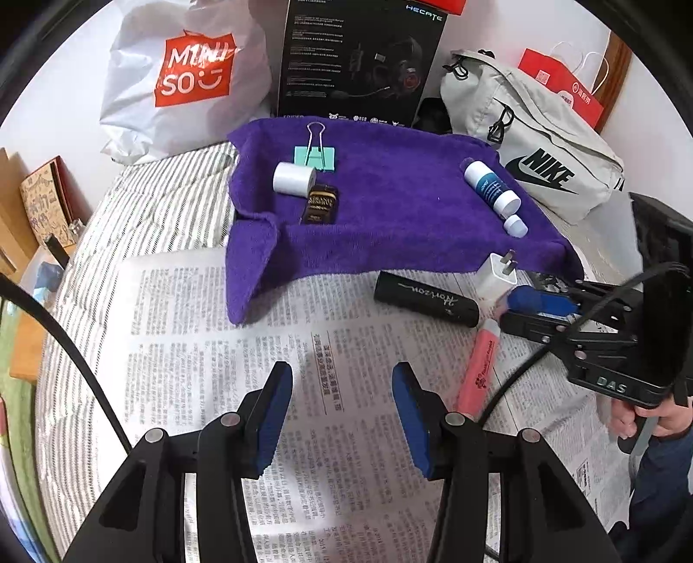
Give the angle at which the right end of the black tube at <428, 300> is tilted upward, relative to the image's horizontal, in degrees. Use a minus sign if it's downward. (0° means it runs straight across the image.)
-18
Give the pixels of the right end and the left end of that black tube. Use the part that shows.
<480, 317> and <375, 284>
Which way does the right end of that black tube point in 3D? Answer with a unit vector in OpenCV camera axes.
[0.96, 0.28, -0.05]
